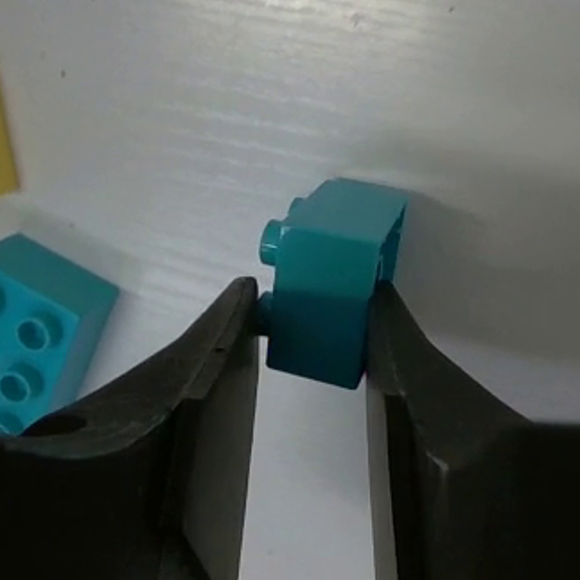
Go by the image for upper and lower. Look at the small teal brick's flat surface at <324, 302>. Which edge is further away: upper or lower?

Lower

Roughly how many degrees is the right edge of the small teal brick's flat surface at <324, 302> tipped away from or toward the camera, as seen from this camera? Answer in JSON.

{"direction": "toward", "degrees": 11}

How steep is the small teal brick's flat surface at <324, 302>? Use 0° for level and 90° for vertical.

3°

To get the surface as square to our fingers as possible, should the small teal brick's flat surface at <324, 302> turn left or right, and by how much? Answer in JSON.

{"turn": "right", "degrees": 10}

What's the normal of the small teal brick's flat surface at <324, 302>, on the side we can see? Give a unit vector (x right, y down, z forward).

[-0.22, 0.33, -0.92]

